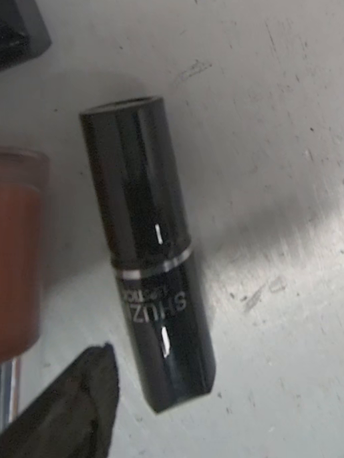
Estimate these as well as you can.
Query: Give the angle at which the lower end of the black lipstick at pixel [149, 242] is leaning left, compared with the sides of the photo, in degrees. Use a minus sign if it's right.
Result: -13
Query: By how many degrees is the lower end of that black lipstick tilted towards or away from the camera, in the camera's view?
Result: 25 deg away from the camera.
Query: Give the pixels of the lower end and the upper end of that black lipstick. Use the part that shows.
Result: [186, 402] and [118, 101]
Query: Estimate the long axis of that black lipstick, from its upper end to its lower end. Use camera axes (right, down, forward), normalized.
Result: [0.23, 0.90, 0.38]
